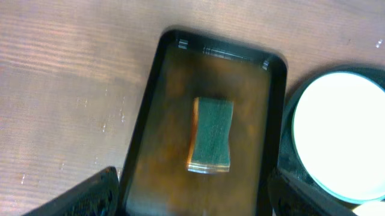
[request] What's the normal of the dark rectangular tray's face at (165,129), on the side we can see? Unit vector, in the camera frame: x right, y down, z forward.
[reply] [0.11, -0.22, -0.97]
